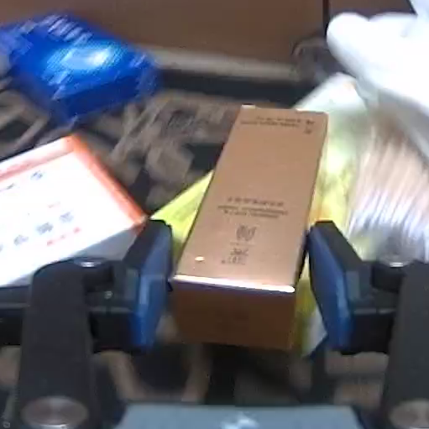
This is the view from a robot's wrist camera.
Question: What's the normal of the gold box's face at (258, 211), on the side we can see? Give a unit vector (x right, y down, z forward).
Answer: x=-0.06, y=-0.72, z=-0.69

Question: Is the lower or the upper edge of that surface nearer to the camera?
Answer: lower

